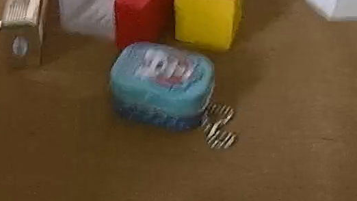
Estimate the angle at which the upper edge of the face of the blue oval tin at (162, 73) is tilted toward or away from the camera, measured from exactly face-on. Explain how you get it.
Normal (right, down, forward): [0.06, -0.64, -0.77]
Result: 43 deg away from the camera
